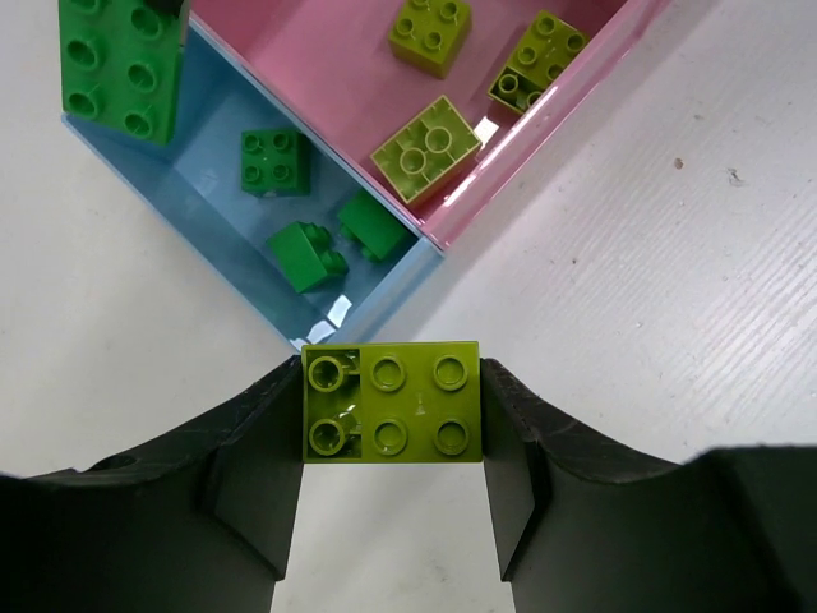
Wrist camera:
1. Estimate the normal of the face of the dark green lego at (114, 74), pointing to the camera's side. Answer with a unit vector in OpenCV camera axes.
(-0.10, 0.58, -0.80)
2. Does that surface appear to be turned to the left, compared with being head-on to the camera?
yes
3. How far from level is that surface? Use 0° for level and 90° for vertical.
35°
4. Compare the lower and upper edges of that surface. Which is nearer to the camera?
upper
